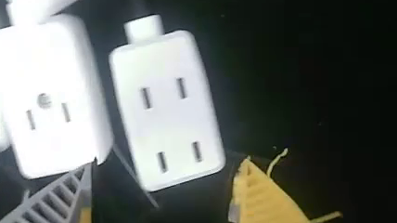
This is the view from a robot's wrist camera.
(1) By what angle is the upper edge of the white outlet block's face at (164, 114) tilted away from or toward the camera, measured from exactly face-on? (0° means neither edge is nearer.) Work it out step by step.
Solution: Normal (right, down, forward): (0.08, 0.13, -0.99)
Result: Toward by 8°.
